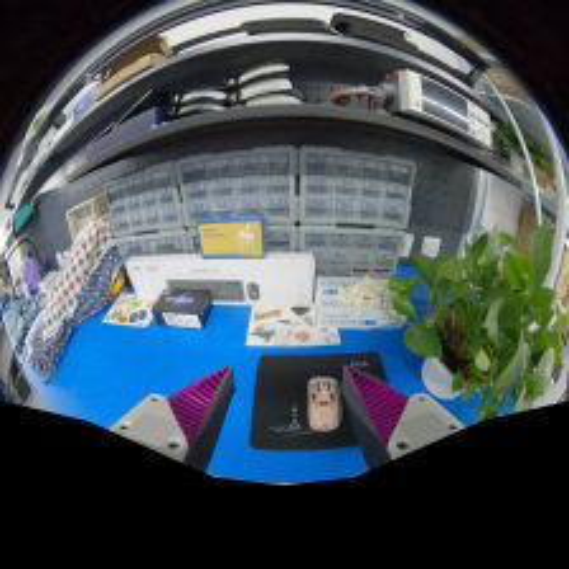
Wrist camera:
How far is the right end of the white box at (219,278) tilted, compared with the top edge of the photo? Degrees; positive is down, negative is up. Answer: 4
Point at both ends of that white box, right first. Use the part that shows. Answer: (313,284) and (127,272)
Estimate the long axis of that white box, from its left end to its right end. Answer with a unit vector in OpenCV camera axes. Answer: x=1.00, y=0.07, z=-0.02
